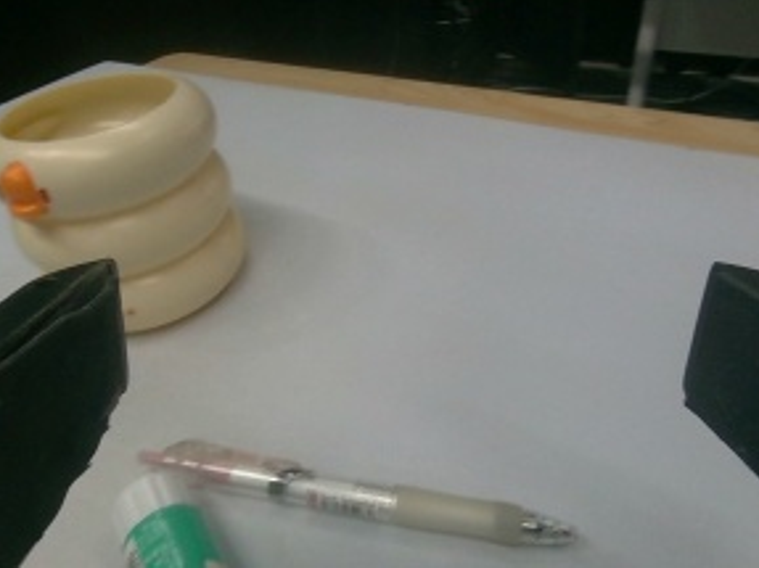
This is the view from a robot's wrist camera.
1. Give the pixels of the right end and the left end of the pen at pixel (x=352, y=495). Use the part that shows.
(x=575, y=541) and (x=142, y=449)
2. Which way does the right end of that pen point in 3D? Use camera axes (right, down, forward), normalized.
(0.97, 0.09, -0.24)
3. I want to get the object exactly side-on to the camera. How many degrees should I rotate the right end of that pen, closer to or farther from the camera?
turn it farther from the camera by 16 degrees
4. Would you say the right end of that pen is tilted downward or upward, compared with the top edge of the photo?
downward
